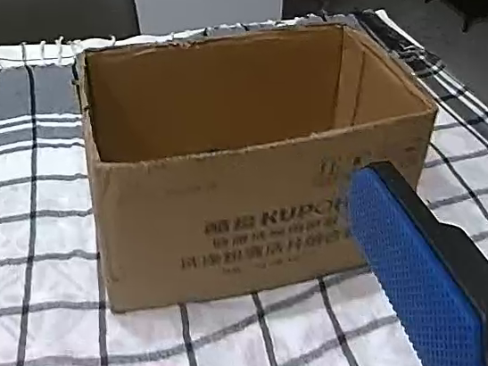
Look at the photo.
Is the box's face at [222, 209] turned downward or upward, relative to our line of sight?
down
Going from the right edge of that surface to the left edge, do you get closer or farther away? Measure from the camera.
closer
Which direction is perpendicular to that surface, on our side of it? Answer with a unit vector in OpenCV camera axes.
[0.28, 0.66, -0.69]
